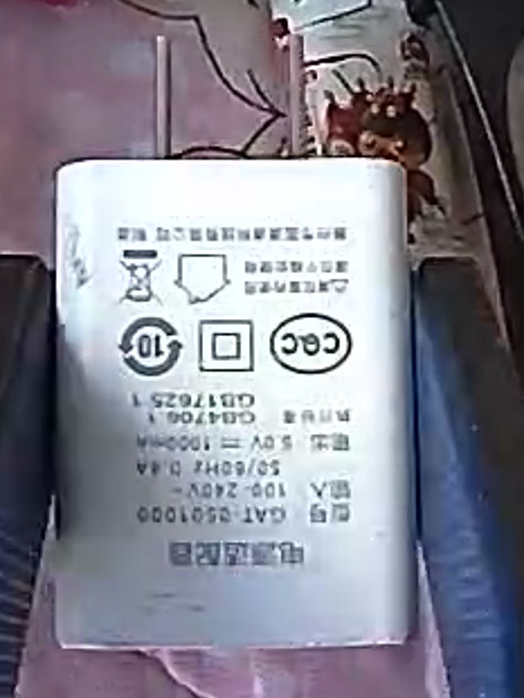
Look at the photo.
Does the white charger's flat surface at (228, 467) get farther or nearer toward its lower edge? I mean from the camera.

Farther

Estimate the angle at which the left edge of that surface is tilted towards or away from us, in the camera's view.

Away from us by 1°

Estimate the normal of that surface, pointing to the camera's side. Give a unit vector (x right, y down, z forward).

(0.00, 0.07, -1.00)

